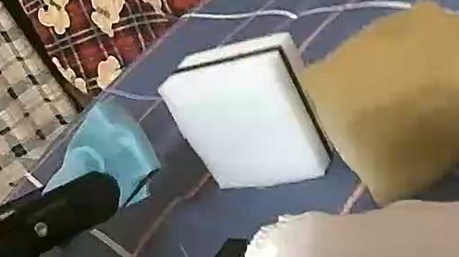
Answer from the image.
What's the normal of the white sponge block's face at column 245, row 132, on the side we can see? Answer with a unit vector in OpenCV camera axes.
x=-0.37, y=0.59, z=-0.72
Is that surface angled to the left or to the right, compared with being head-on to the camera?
left
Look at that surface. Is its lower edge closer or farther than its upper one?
farther
